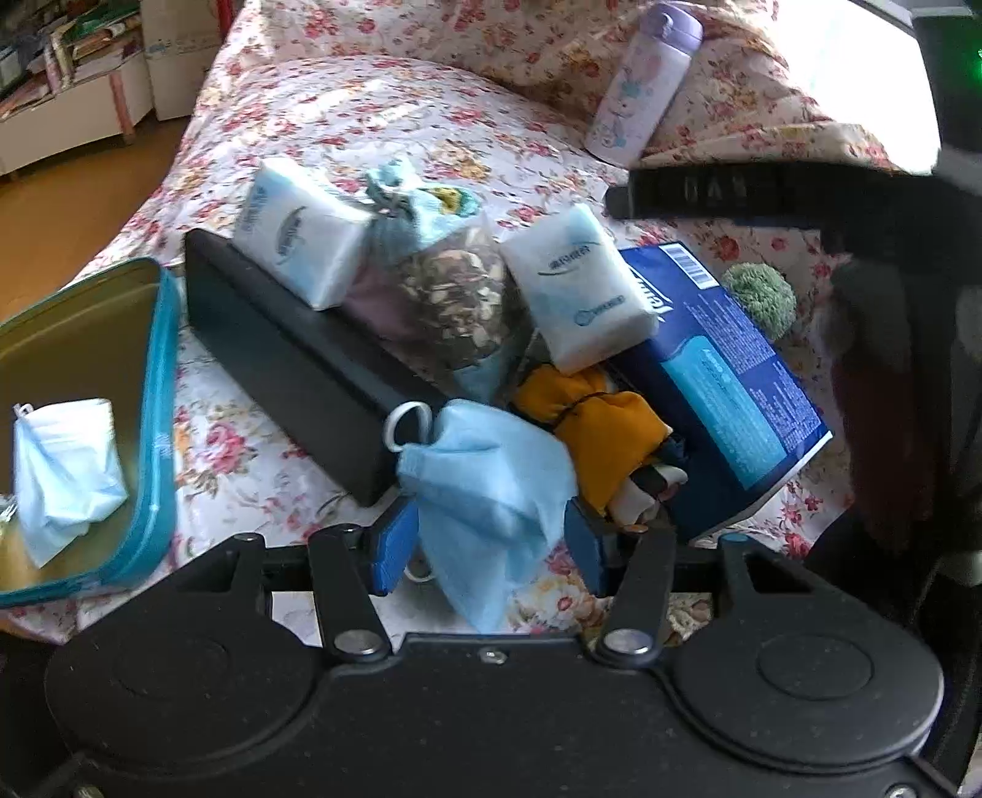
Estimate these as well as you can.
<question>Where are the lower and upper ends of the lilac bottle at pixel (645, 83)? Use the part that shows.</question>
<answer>(608, 163) and (680, 5)</answer>
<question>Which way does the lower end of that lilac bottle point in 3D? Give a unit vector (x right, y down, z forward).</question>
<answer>(-0.26, 0.60, 0.76)</answer>
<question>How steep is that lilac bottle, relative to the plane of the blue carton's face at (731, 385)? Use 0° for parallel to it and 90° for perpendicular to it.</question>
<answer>79°</answer>
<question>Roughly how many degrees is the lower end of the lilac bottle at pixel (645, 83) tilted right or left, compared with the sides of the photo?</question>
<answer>24° left</answer>
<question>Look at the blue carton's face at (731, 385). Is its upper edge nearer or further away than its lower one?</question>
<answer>Further away</answer>
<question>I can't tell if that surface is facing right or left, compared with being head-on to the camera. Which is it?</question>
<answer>Right</answer>
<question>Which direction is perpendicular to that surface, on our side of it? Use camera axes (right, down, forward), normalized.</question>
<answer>(0.15, -0.49, -0.86)</answer>
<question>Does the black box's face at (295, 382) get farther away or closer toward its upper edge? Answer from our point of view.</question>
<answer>Closer</answer>
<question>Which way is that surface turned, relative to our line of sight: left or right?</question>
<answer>Left</answer>
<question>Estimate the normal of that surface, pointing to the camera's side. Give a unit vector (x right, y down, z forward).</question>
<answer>(-0.50, 0.45, -0.74)</answer>
